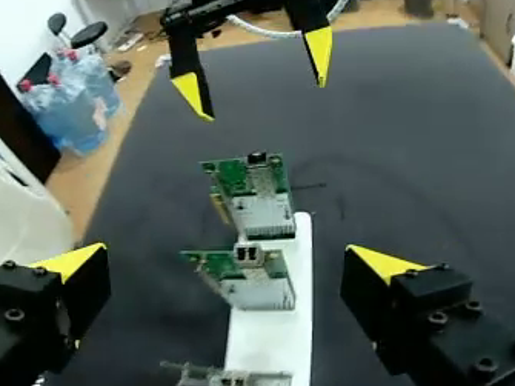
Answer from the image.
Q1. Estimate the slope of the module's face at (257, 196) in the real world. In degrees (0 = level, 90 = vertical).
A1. 88°

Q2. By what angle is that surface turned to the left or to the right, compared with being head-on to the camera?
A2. 6° to the left

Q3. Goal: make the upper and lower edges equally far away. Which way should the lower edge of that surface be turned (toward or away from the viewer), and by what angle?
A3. turn it 55° toward the viewer

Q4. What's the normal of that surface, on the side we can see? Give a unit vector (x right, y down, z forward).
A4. (-0.06, 0.81, -0.59)

